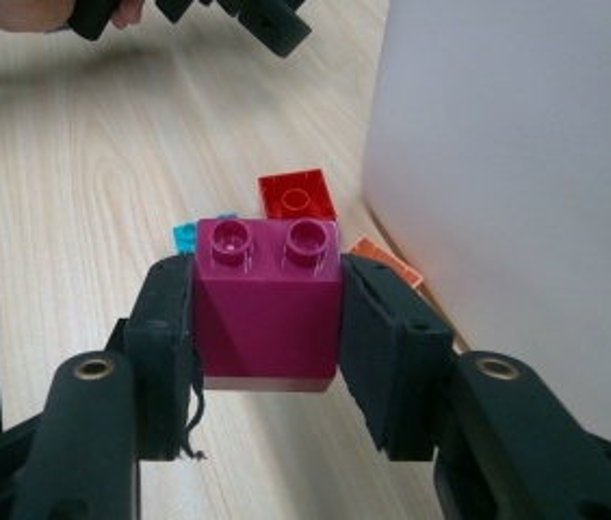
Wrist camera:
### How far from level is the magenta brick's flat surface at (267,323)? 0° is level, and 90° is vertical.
50 degrees

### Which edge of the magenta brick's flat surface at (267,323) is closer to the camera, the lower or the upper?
the upper edge

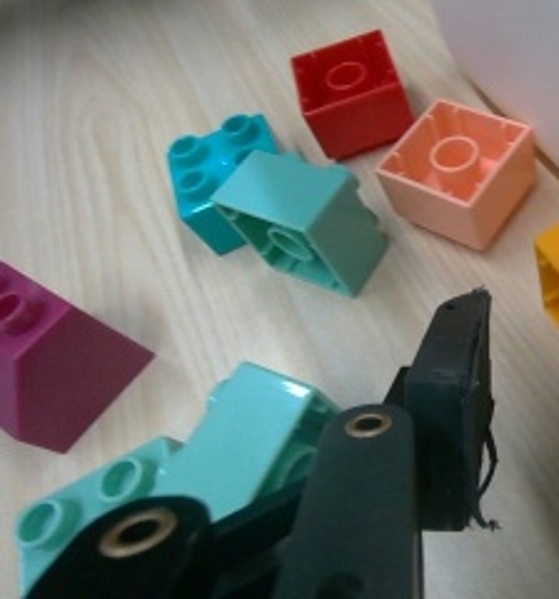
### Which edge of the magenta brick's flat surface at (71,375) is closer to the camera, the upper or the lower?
the upper edge

